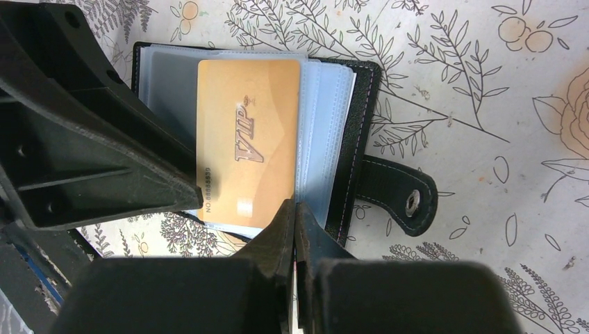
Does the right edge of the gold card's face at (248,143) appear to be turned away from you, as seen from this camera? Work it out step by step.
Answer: Normal (right, down, forward): [-0.32, 0.12, -0.94]
Result: No.
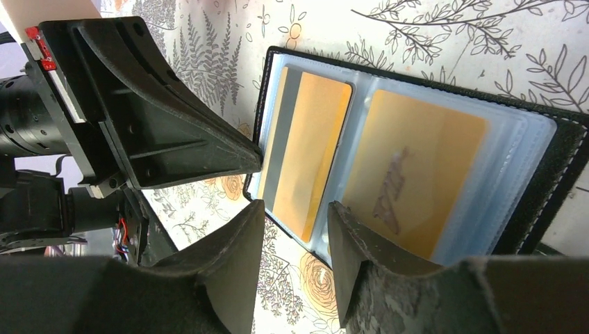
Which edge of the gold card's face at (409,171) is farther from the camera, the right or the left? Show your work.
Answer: Normal (right, down, forward): [-0.72, 0.01, -0.69]
Result: Left.
